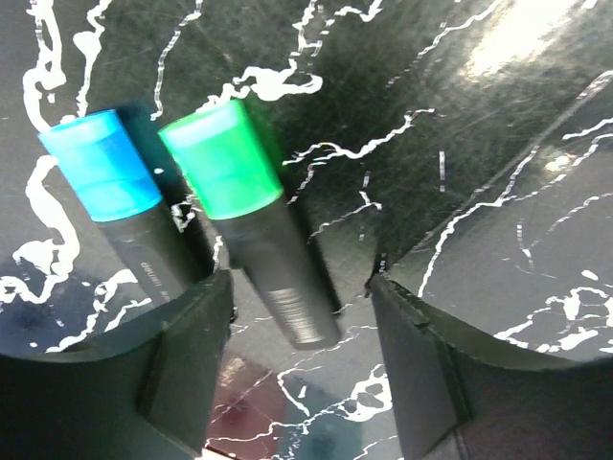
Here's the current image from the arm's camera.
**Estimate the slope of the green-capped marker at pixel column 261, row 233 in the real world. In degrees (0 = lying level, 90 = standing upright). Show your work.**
Ends: lower column 323, row 350; upper column 197, row 111
Axis, upper to lower (right, down, forward): (0.33, 0.76, 0.56)
Up: (-0.10, 0.53, -0.84)
Result: 6 degrees

